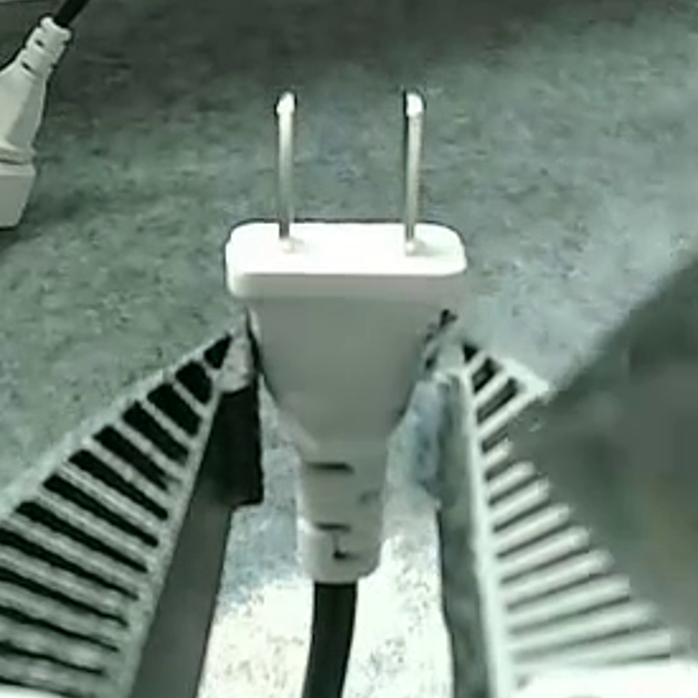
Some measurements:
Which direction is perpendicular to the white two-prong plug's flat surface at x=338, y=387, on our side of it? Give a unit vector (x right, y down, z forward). [0.03, 0.48, -0.88]
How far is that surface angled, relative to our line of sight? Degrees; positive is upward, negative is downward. -30
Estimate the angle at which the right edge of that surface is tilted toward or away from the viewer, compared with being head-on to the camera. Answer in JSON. {"direction": "away", "degrees": 1}
